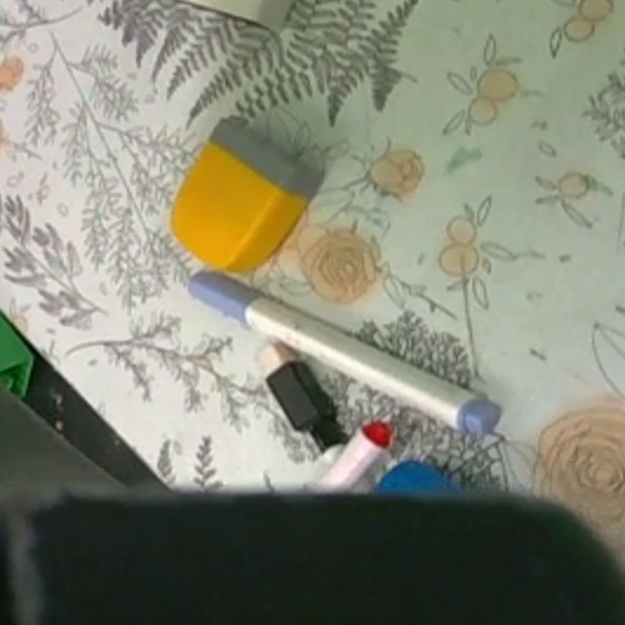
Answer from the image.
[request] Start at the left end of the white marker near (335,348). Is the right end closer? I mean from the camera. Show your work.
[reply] Ends: right (495,427); left (193,277)
Axis, left to right (right, down, forward): [0.78, 0.38, -0.50]
Result: Yes.
